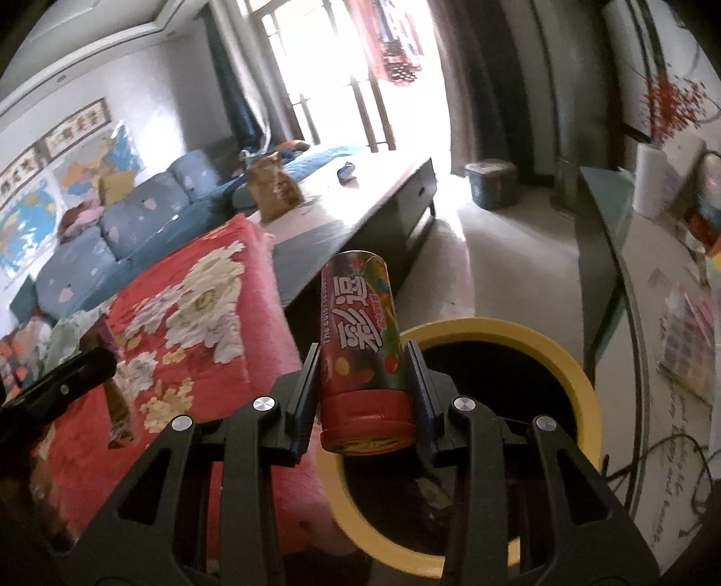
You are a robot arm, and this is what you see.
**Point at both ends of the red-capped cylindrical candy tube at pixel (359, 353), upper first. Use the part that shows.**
(353, 251) and (366, 454)

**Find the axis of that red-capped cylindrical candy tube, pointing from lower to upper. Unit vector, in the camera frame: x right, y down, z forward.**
[-0.06, -0.75, 0.66]

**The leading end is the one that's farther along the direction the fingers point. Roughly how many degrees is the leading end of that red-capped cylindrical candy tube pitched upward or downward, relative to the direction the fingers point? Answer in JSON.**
{"direction": "up", "degrees": 33}

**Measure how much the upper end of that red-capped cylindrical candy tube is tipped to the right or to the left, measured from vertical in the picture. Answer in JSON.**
{"direction": "left", "degrees": 4}

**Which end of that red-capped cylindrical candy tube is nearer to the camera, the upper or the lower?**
The lower end

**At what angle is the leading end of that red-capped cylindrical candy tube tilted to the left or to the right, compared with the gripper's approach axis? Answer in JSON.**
{"direction": "left", "degrees": 4}

